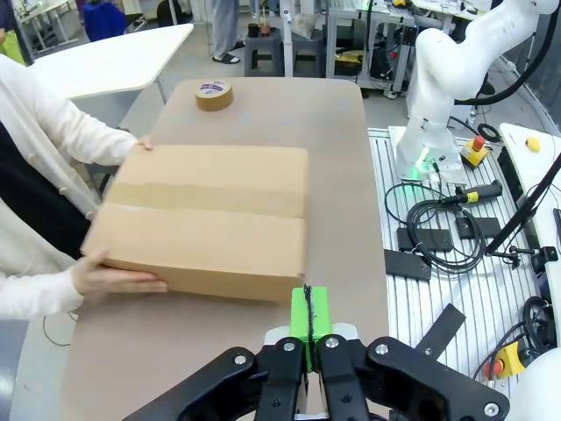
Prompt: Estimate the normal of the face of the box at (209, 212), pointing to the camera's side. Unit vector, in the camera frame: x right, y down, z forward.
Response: x=-0.03, y=-0.58, z=-0.81

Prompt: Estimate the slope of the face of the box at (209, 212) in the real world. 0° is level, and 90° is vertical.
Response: 0°

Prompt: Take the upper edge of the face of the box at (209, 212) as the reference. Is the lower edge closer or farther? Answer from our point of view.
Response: closer

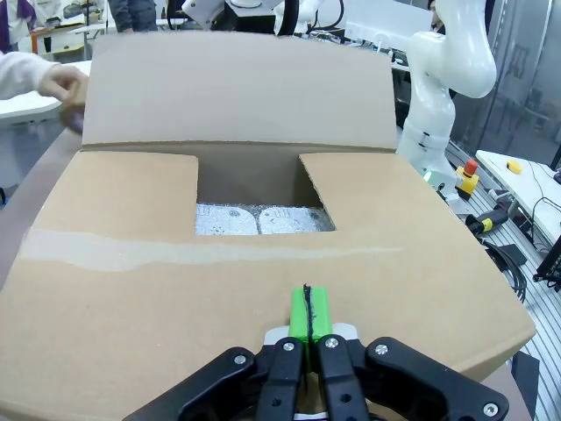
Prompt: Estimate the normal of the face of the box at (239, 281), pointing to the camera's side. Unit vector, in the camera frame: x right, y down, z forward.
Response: x=0.13, y=-0.79, z=-0.60

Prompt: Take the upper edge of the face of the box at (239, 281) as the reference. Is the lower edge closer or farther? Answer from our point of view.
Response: closer

